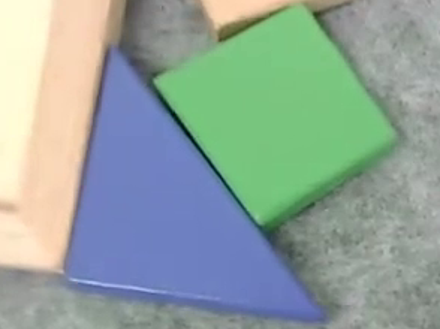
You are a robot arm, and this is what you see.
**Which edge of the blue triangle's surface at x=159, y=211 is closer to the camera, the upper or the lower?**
Lower

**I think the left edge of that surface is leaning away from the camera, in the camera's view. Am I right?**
Yes

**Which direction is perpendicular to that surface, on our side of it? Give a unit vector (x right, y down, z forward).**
(-0.08, -0.35, -0.93)

